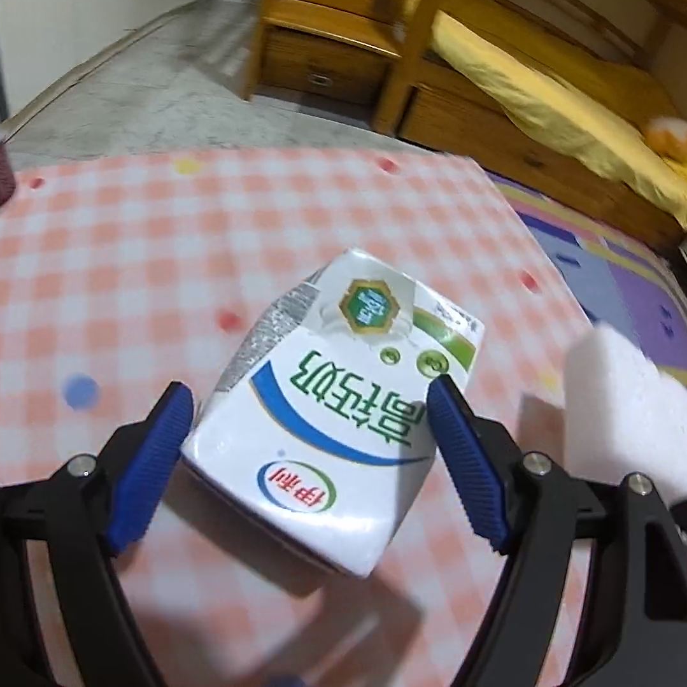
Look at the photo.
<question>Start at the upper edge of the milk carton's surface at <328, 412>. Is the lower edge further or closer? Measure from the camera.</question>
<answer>Closer.</answer>
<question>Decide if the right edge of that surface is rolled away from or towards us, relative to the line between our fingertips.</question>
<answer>Away.</answer>
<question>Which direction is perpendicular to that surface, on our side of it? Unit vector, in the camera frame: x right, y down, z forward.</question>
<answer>(0.25, -0.54, -0.80)</answer>
